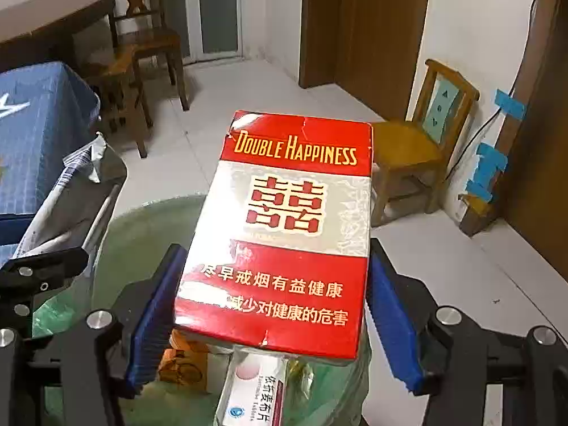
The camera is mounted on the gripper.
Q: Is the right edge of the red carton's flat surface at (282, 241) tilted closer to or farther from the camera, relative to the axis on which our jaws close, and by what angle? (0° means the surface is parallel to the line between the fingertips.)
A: closer by 4°
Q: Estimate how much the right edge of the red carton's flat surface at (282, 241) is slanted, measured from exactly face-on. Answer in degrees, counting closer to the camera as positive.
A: 2
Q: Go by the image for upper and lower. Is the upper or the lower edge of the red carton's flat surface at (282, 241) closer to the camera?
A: lower
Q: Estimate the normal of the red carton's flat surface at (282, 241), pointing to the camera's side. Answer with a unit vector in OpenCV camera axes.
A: (-0.03, -0.47, -0.88)
